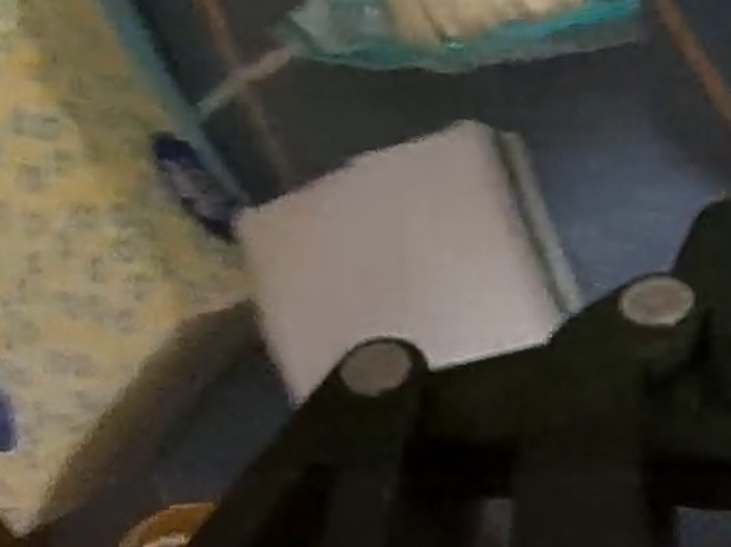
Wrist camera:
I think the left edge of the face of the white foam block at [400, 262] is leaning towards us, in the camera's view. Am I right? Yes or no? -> No
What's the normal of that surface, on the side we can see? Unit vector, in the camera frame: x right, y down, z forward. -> (-0.42, 0.18, -0.89)
